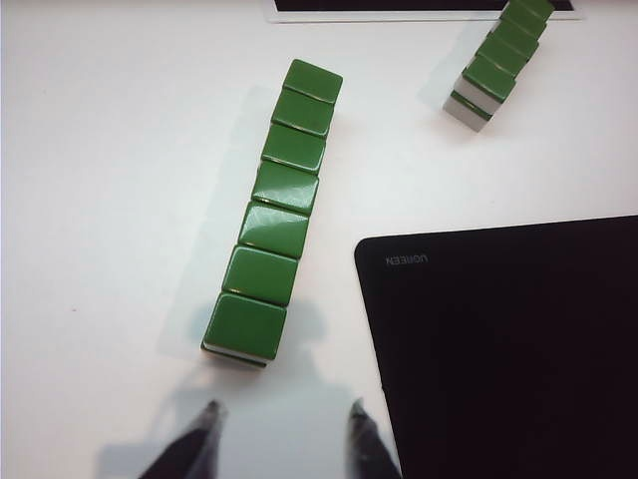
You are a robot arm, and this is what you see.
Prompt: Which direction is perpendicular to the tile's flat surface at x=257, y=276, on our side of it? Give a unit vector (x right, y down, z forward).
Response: (0.20, -0.40, -0.90)

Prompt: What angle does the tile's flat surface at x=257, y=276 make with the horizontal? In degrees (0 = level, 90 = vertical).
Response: 1°.

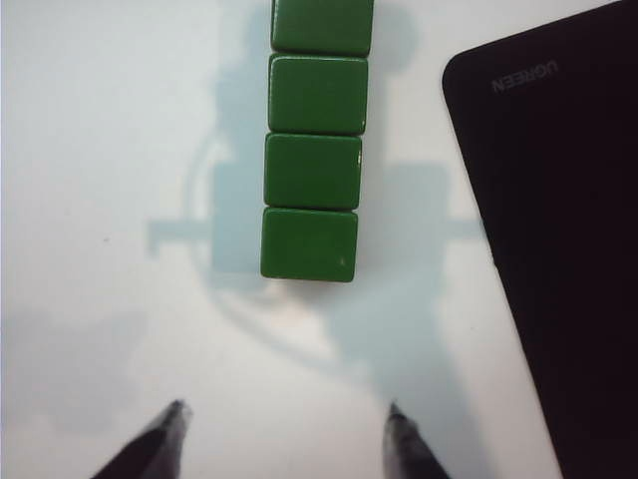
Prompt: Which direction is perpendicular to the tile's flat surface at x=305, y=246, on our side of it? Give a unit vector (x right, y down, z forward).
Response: (0.00, 0.11, -0.99)

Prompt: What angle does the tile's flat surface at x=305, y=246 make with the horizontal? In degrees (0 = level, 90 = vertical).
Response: 0°.

